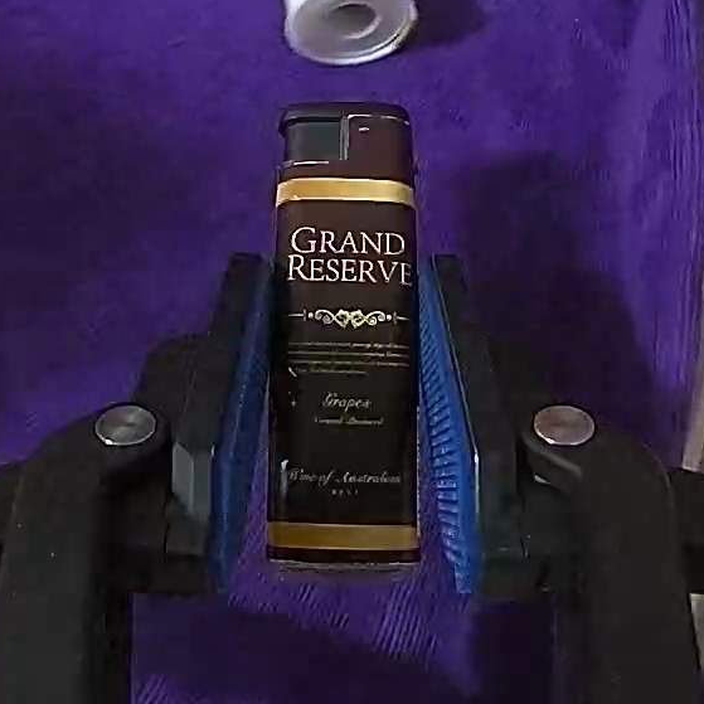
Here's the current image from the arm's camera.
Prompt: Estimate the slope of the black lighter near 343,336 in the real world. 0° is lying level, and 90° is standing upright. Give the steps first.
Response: Ends: upper 344,103; lower 342,567
Axis, lower to upper (right, down, forward): [0.00, -0.98, 0.21]
Up: [-0.11, -0.22, -0.97]
Result: 1 deg

